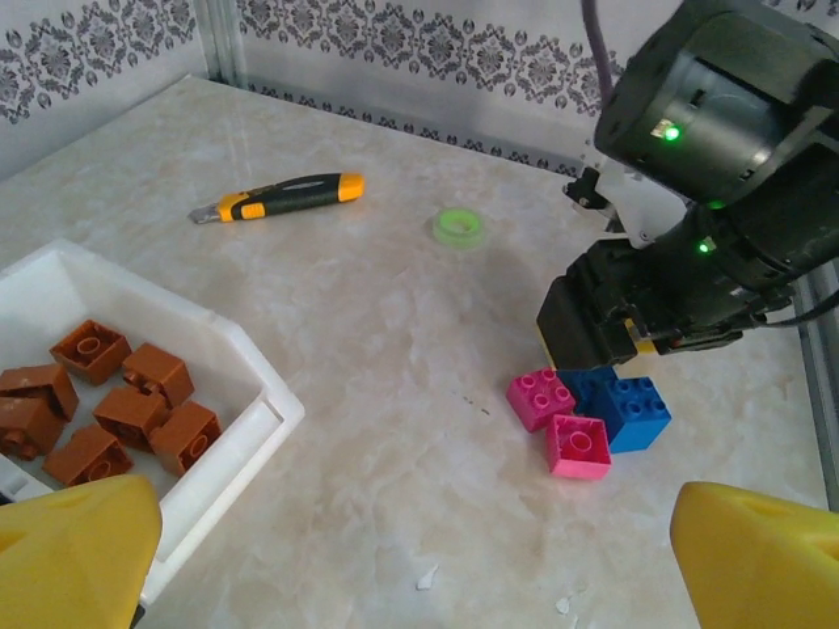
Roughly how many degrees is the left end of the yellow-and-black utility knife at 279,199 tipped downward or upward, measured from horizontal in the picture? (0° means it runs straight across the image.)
12 deg down.
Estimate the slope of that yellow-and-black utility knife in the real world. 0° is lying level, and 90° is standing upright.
4 deg.
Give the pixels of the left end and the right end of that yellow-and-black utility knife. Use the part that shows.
189,218 and 364,182
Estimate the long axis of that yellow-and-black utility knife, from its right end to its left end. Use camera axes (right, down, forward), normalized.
[-0.94, 0.25, -0.24]
